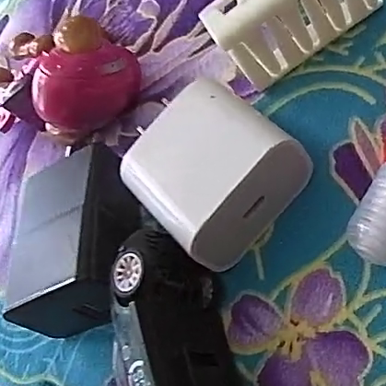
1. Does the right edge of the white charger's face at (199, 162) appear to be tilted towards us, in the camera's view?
yes
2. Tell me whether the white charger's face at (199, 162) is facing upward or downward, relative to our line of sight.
up
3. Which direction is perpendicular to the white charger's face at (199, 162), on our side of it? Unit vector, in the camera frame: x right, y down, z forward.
(-0.51, -0.37, -0.78)
